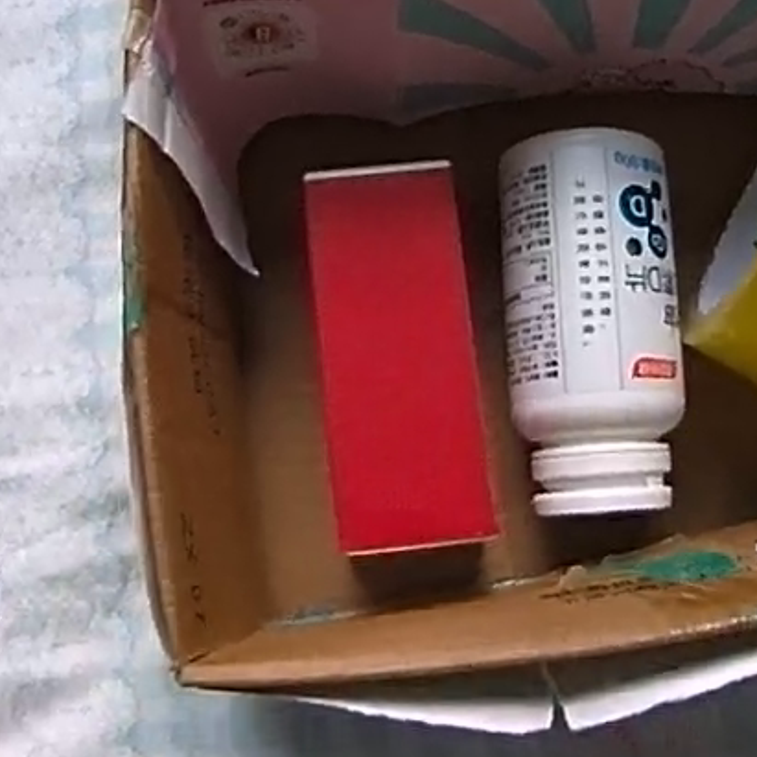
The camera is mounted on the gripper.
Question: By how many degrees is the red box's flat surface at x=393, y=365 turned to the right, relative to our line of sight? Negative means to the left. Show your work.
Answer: Normal (right, down, forward): [0.00, -0.15, -0.99]
Result: 0

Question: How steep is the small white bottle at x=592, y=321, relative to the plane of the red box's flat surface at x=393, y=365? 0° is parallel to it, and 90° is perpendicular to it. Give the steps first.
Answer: Ends: lower x=602, y=515; upper x=579, y=128
Axis, upper to lower (right, down, forward): [0.03, 1.00, -0.08]
Other normal: [0.00, -0.15, -0.99]
Result: 4°

